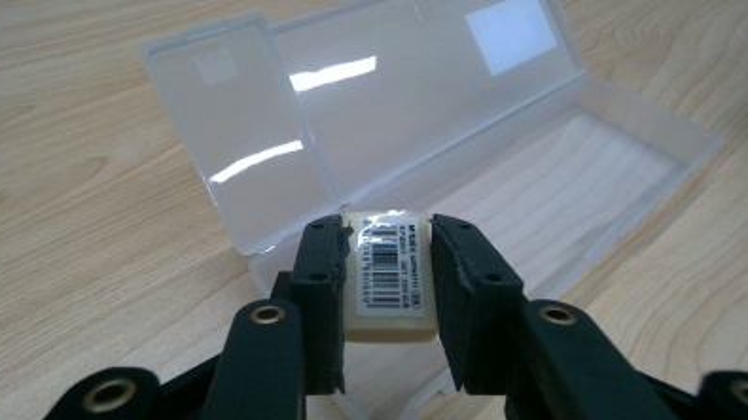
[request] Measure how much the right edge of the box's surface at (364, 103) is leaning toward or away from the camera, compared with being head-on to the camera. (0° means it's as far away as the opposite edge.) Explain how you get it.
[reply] Normal (right, down, forward): x=0.55, y=-0.03, z=-0.84
Result: 33° away
